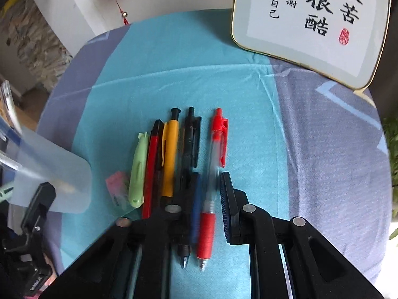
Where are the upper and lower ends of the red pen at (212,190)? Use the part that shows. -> (223,108) and (200,270)
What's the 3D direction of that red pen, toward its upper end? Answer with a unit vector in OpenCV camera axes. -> x=0.17, y=-0.93, z=0.32
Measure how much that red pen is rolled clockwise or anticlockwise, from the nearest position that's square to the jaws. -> 10 degrees clockwise
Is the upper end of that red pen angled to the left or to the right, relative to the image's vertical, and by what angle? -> 8 degrees to the right
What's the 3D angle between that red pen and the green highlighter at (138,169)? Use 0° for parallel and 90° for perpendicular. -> 9 degrees
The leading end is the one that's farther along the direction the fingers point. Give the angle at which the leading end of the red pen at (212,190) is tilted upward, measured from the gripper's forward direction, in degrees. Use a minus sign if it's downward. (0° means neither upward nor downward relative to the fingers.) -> 50
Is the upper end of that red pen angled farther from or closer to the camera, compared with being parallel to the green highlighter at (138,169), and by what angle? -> 4 degrees closer to the camera
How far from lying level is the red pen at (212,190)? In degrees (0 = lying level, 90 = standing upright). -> 3 degrees
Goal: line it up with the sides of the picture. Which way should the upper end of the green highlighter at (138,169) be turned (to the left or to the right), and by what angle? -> Turn it 9 degrees to the left
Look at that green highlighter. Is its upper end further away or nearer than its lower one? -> Further away
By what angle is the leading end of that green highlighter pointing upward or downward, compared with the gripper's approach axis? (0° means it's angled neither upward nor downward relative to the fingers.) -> 46 degrees upward
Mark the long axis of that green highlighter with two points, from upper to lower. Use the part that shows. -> (145,132) and (134,207)
